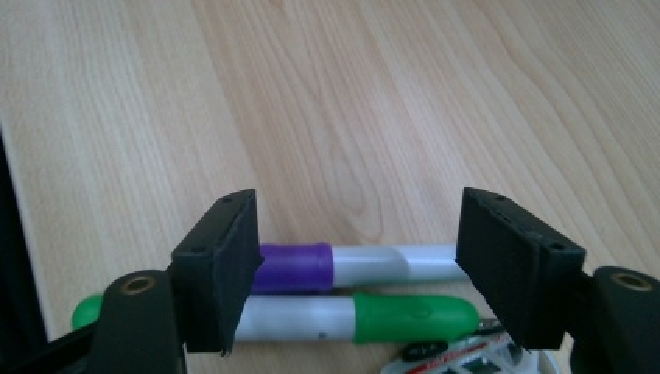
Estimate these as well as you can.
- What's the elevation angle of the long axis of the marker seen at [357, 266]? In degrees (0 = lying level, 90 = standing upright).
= 1°
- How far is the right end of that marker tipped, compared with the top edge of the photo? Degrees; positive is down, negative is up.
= -2
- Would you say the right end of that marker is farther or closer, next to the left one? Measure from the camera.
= farther
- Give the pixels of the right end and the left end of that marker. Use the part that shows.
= [465, 263] and [253, 269]
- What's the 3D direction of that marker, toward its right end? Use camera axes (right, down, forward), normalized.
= x=0.98, y=0.01, z=0.18
